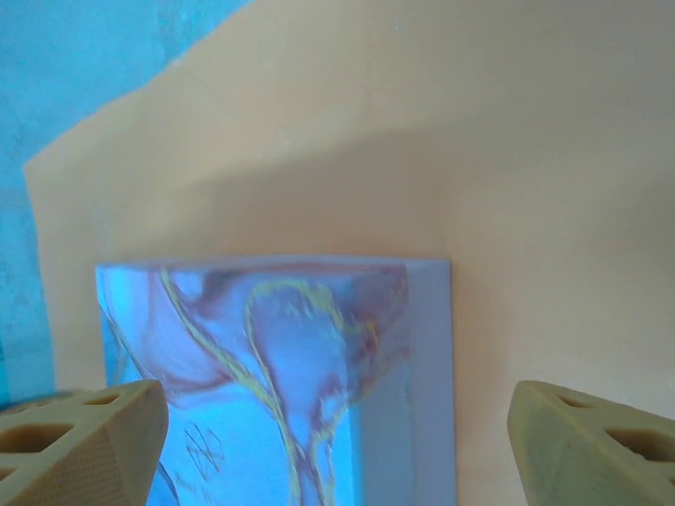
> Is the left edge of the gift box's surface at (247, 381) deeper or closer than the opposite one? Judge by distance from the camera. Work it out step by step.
Normal (right, down, forward): (-0.60, 0.10, -0.79)
Result: deeper
